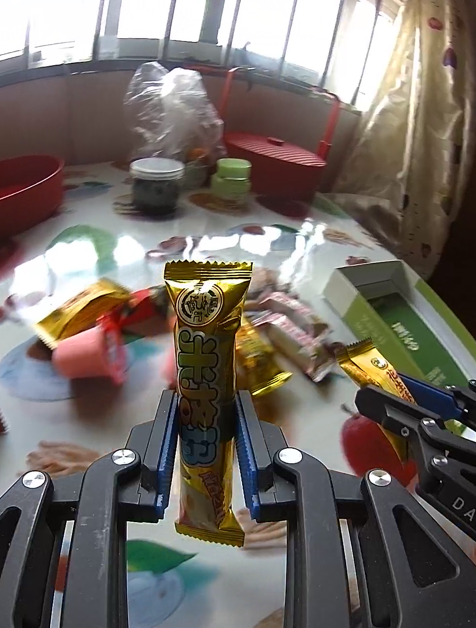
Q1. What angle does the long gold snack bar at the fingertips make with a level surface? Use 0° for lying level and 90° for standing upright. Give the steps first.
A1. Ends: upper (207, 260); lower (205, 547)
Axis, lower to upper (right, down, forward): [0.01, -1.00, -0.02]
Up: [0.22, -0.69, -0.69]
Result: 45 deg.

